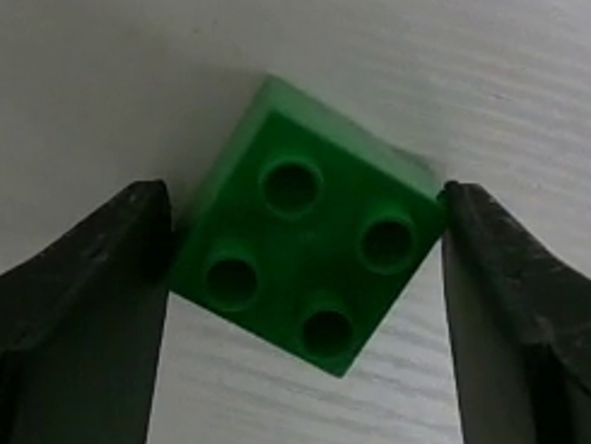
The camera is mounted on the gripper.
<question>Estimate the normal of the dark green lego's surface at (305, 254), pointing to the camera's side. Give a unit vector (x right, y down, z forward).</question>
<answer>x=0.01, y=0.35, z=-0.94</answer>
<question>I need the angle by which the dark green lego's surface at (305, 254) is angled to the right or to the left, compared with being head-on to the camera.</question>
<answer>1° to the right</answer>
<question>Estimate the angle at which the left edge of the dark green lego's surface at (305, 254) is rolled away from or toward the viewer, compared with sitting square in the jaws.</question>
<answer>3° toward the viewer</answer>
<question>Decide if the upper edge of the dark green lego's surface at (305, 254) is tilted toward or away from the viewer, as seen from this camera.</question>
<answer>Toward the viewer</answer>
